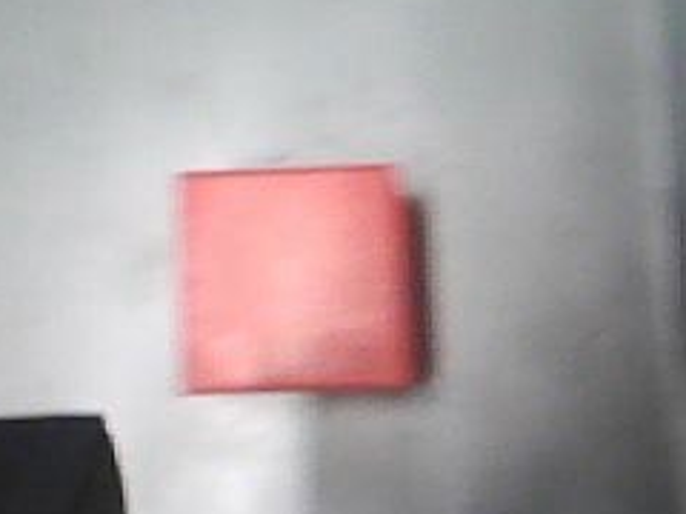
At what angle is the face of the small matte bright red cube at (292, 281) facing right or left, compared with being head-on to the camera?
9 degrees left
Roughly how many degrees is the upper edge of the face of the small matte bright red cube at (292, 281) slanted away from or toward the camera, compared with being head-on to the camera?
3 degrees away
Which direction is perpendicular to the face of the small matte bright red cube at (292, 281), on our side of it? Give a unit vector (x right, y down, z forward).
[-0.13, -0.06, -0.99]
